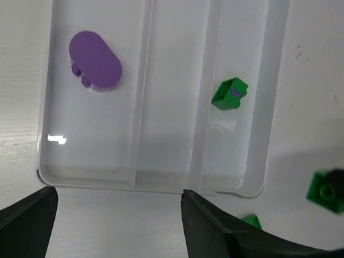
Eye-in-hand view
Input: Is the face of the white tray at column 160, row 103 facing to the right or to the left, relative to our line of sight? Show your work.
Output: Normal (right, down, forward): [0.33, -0.01, -0.94]
Result: To the right.
